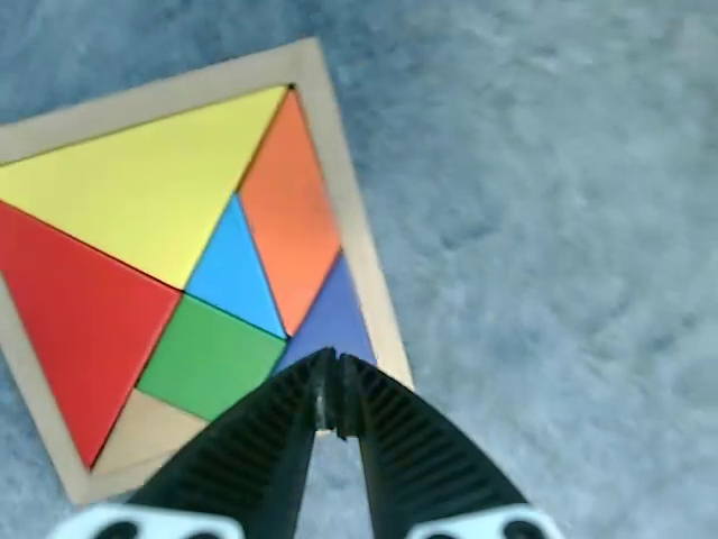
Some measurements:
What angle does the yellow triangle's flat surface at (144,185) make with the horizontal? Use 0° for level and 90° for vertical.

1°

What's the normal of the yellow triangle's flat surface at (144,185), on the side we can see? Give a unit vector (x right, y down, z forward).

[0.04, 0.18, -0.98]

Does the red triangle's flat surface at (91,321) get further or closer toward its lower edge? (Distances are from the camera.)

Further

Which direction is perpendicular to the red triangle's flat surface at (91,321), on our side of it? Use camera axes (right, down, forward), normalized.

[0.02, 0.19, -0.98]

